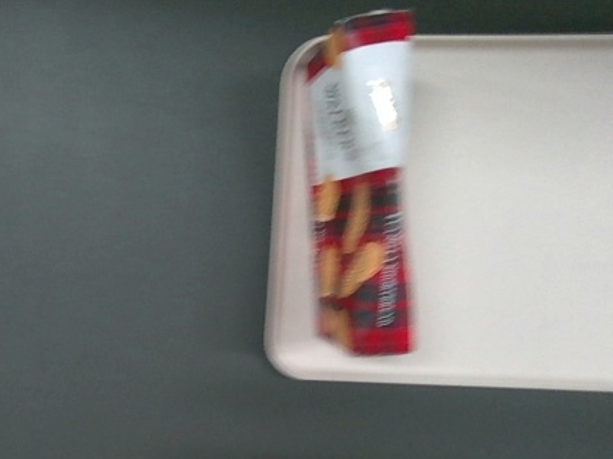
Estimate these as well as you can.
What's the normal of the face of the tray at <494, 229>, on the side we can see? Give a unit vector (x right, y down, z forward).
(0.19, -0.03, -0.98)
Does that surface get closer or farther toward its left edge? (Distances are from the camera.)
Closer.
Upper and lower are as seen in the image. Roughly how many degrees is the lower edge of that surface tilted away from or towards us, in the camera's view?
0°.
